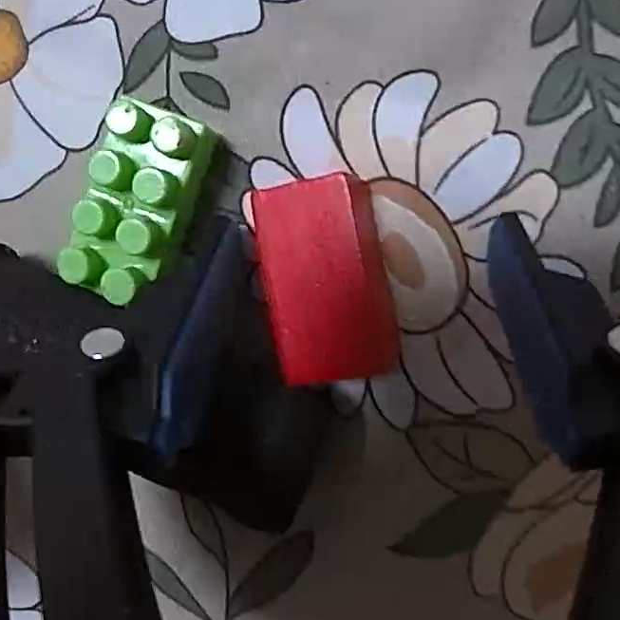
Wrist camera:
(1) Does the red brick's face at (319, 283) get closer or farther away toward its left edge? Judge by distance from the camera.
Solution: Farther away
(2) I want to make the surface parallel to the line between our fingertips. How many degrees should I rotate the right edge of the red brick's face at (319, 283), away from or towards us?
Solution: Turn it away from us by 7°
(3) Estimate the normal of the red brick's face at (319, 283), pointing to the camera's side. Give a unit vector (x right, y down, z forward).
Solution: (-0.22, 0.13, -0.97)
